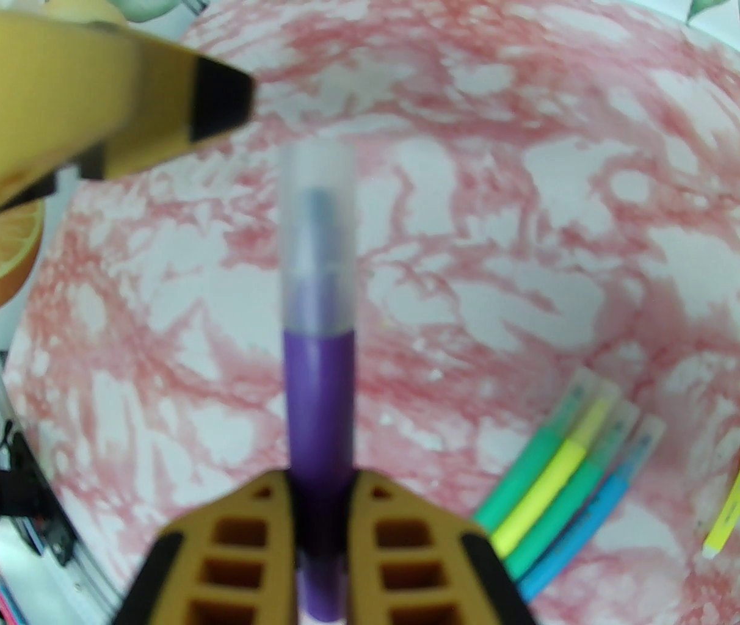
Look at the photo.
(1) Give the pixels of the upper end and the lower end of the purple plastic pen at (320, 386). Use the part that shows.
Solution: (318, 139) and (323, 621)
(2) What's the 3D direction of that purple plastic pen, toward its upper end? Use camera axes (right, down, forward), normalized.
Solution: x=0.01, y=-0.98, z=-0.18
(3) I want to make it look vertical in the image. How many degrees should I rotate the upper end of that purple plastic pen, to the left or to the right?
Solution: Turn it 1° right.
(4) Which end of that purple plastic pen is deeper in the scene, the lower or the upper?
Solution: Lower.
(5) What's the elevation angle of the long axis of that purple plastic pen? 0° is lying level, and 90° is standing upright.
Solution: 24°.
